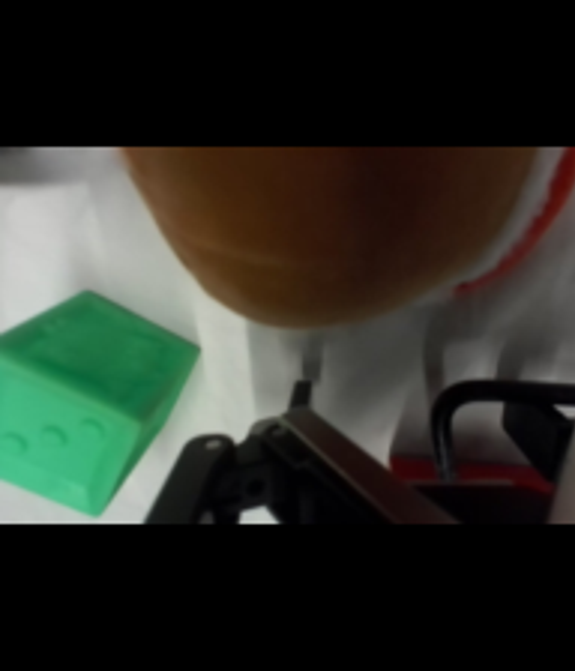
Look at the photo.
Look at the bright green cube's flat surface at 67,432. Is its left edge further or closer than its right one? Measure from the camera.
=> further
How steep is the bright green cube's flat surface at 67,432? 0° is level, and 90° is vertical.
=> 2 degrees
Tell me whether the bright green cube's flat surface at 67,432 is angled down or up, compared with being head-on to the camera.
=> down
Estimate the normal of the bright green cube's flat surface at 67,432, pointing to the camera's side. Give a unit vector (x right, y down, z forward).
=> (-0.18, 0.36, -0.92)
